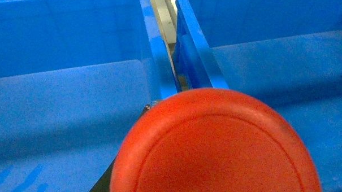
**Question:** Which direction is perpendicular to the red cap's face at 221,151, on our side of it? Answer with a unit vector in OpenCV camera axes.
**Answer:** (0.06, -0.16, -0.99)

